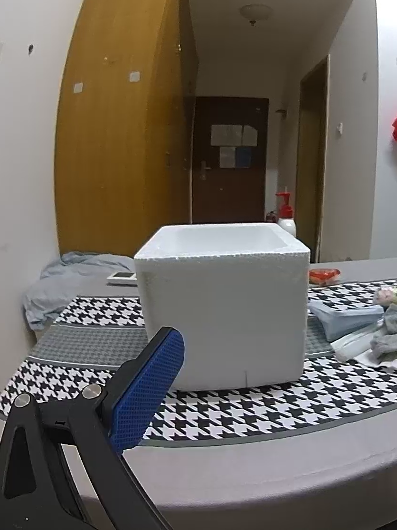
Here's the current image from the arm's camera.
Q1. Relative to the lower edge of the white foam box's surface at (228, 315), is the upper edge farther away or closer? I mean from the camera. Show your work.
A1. Normal (right, down, forward): x=-0.05, y=0.30, z=-0.95
Result: closer

